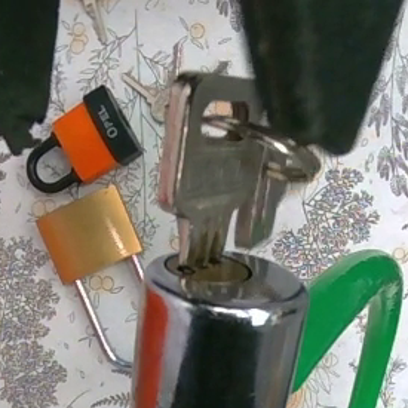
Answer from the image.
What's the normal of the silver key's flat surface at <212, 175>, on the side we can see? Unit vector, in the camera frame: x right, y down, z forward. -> x=0.50, y=0.22, z=-0.84
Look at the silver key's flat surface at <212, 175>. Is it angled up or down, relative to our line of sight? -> down
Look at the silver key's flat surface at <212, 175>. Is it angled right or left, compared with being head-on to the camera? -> right
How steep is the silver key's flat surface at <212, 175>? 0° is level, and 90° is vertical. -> 42 degrees
